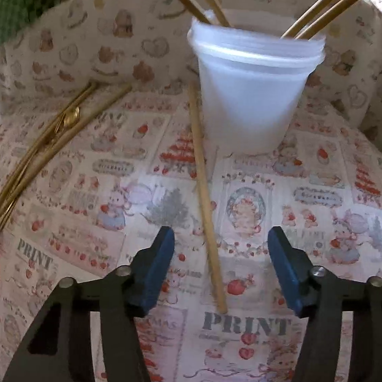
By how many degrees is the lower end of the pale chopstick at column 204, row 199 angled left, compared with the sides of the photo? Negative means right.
-8
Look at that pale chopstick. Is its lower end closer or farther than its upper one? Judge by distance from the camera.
closer
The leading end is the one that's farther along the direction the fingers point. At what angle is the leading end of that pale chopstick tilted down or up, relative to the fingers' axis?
41° up
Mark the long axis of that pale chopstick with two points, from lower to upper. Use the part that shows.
column 222, row 313 and column 191, row 83
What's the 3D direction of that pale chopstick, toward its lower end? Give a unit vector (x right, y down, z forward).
[0.08, 0.85, -0.52]
